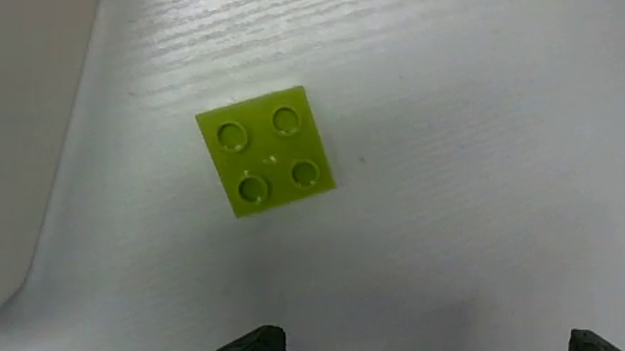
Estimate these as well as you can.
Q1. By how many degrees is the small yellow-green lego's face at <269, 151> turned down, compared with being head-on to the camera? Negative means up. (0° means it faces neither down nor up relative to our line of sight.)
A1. 7

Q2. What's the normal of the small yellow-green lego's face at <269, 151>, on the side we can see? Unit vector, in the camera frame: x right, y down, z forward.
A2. x=0.10, y=0.16, z=-0.98

